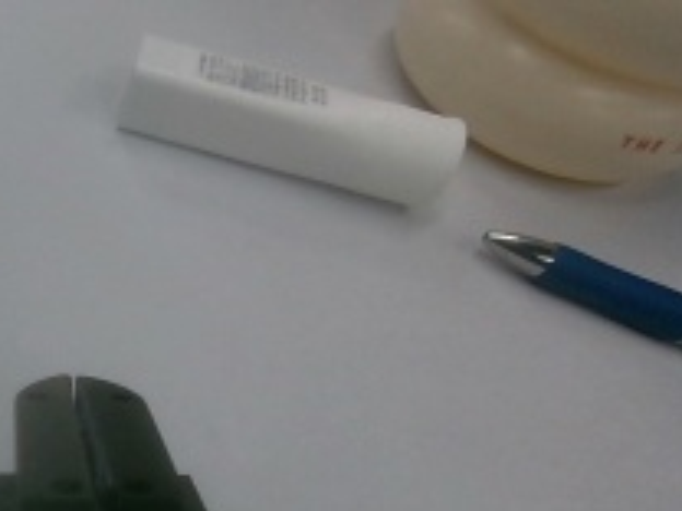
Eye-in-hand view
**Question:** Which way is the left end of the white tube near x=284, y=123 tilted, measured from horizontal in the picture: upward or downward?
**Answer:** Up

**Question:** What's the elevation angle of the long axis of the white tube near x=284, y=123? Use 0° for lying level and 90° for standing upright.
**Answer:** 2 degrees

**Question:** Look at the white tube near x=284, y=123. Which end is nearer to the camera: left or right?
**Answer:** Left

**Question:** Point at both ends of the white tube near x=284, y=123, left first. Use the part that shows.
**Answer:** x=129, y=81 and x=456, y=171

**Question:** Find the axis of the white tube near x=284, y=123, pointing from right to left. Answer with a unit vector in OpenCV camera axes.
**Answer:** (-0.90, -0.31, -0.31)

